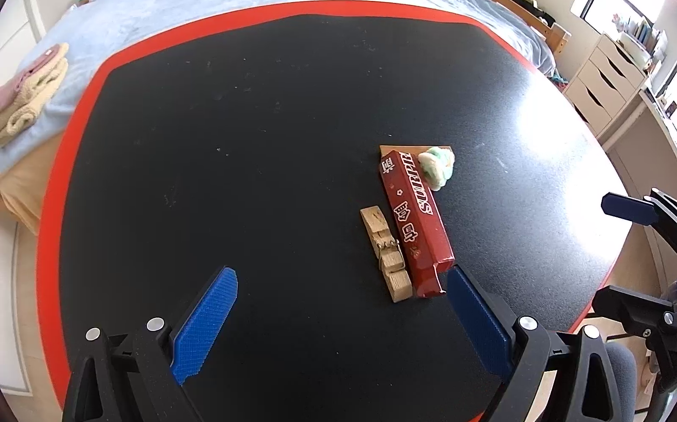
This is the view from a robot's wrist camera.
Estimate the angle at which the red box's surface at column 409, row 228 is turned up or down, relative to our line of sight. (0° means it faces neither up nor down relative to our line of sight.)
8° up
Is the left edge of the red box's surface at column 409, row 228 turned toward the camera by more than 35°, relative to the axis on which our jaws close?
No
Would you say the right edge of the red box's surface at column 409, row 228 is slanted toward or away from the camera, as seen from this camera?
Toward the camera
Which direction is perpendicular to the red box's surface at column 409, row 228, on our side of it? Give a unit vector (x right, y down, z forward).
(-0.70, -0.18, -0.69)
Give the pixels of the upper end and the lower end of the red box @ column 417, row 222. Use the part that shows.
column 393, row 150 and column 436, row 295
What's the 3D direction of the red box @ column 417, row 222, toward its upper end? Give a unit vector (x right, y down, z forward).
(-0.16, -0.90, 0.41)
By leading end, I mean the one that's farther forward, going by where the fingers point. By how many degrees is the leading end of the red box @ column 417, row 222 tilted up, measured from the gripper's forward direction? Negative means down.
47
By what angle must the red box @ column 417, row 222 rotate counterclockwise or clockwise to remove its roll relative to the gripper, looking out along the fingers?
Turn it 13° clockwise
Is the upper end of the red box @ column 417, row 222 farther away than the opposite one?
Yes
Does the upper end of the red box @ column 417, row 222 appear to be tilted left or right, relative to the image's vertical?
Left
